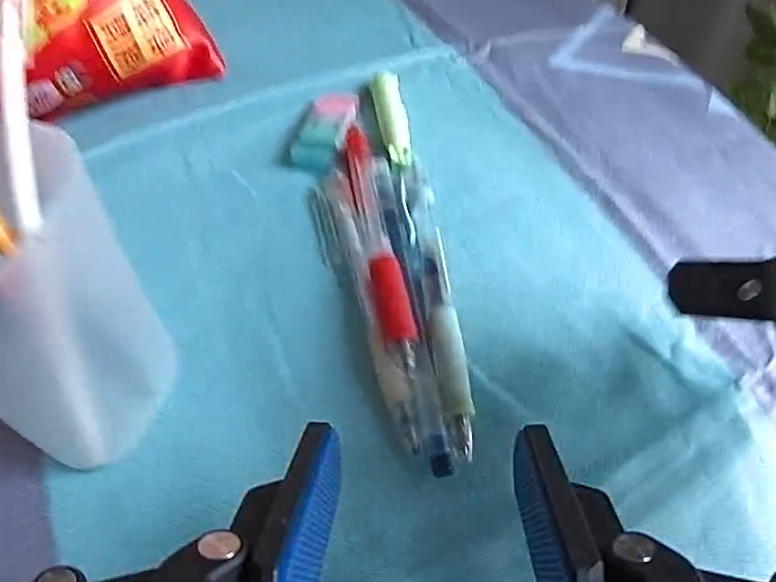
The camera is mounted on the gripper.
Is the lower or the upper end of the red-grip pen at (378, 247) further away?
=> the upper end
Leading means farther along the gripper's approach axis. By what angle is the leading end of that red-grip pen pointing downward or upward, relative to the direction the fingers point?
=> 33 degrees upward
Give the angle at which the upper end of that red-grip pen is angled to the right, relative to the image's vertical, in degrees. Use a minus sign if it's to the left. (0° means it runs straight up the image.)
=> -14
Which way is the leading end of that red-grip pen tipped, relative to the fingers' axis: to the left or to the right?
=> to the left
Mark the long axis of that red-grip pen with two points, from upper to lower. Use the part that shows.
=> (349, 126) and (408, 368)
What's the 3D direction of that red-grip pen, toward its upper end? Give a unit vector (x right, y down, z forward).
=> (-0.18, -0.72, 0.67)
